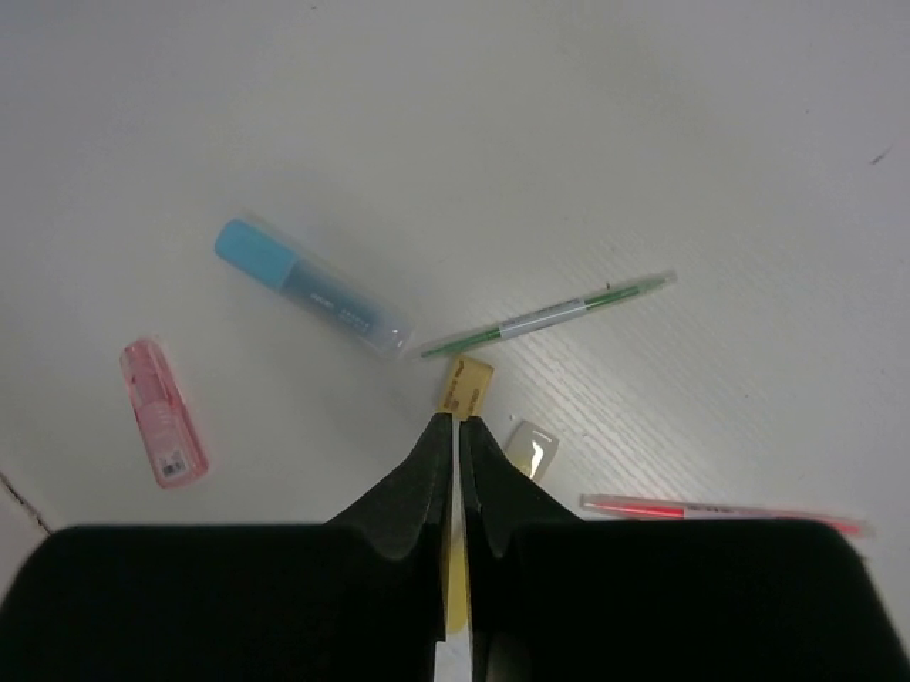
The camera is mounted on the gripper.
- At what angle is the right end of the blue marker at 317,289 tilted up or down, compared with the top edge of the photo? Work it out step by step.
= Ends: right 405,343; left 221,231
Result: down by 31°
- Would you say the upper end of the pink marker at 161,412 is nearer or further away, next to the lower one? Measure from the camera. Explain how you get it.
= Ends: upper 133,340; lower 188,483
Axis, lower to upper (right, down, forward): (-0.43, -0.88, 0.18)
Result: further away
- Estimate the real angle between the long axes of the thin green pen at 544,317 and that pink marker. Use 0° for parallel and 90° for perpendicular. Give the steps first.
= Ends: left 420,356; right 675,276
Axis, right to left (right, down, forward): (-0.95, 0.30, 0.04)
Other ends: upper 133,340; lower 188,483
Other axis, lower to upper: (-0.43, -0.88, 0.18)
Result: 81°
